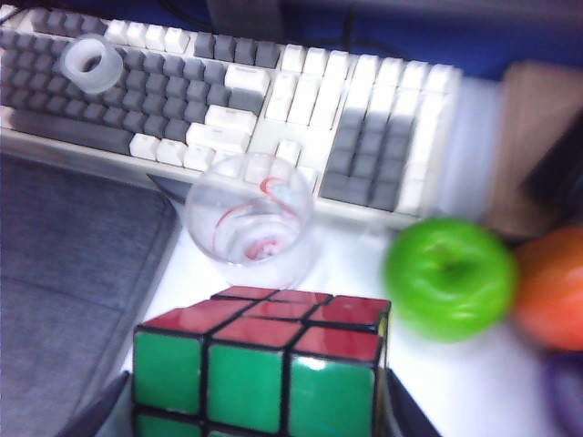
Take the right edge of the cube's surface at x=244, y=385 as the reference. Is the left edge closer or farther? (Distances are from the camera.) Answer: Farther
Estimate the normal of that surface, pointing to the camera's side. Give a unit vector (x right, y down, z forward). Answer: [-0.31, 0.01, -0.95]
